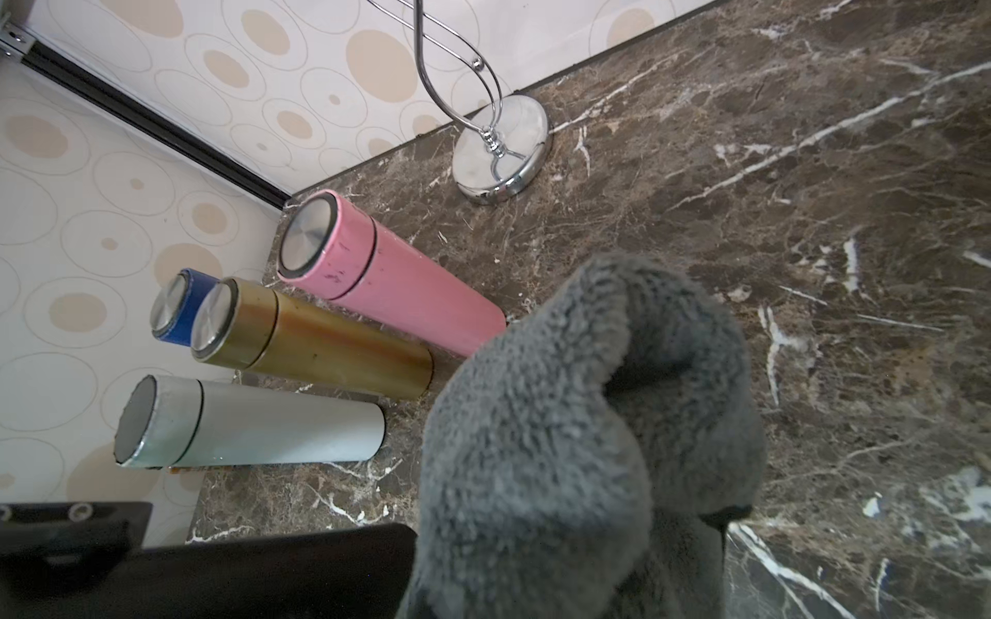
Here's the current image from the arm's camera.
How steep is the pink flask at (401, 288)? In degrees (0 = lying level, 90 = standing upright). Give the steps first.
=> Ends: left (286, 227); right (499, 341)
Axis, right to left (right, down, forward): [-0.49, -0.31, -0.82]
Up: [-0.49, -0.32, -0.81]
Result: 89 deg
